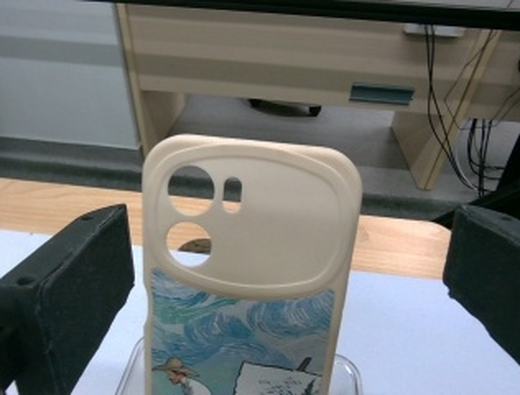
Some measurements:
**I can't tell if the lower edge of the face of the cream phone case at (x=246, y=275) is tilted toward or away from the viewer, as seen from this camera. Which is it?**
away from the viewer

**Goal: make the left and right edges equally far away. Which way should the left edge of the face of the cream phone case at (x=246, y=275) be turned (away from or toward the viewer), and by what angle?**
turn it 8° toward the viewer

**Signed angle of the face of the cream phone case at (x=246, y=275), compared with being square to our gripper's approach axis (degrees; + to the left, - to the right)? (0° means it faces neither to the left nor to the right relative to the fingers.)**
6

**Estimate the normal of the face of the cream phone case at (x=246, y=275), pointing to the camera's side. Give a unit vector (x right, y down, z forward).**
x=-0.08, y=0.23, z=-0.97

